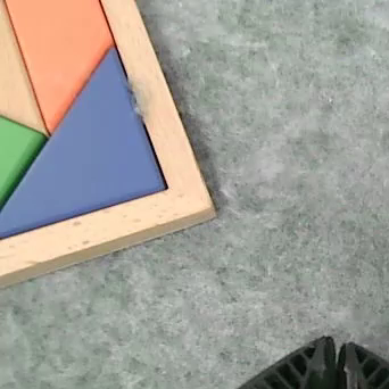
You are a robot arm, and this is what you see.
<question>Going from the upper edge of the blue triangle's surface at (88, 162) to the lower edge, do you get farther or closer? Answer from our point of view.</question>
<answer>Closer</answer>
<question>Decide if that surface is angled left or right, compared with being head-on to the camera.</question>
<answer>Left</answer>
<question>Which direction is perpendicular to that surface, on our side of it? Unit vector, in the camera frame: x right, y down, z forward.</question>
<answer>x=-0.13, y=-0.38, z=-0.92</answer>
